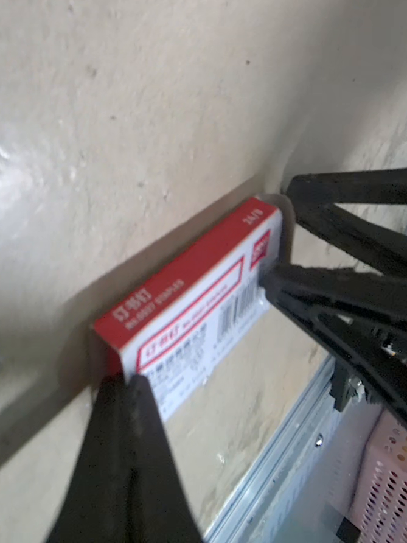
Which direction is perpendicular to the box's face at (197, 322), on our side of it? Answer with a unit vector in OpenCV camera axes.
x=0.79, y=0.41, z=-0.45
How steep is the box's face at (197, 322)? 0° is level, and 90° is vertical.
1 degree.
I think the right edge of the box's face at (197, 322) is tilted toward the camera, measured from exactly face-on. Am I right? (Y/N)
N
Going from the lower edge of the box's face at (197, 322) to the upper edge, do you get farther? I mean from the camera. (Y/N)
N
